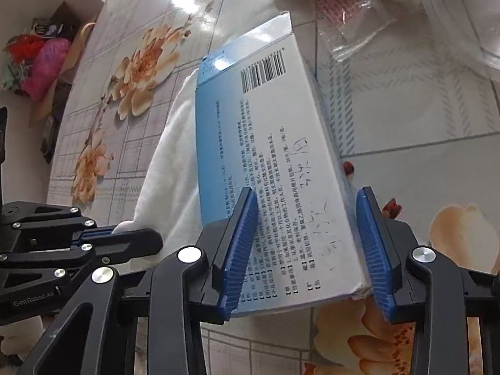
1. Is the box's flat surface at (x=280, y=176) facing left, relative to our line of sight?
Yes
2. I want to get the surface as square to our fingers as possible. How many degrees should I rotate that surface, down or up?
Turn it 39 degrees down
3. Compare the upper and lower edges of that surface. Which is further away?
Upper
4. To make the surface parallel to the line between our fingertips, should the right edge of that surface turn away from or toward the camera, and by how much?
Turn it 24 degrees away from the camera
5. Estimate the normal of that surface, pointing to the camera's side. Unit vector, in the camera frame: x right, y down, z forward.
x=-0.58, y=-0.20, z=-0.79
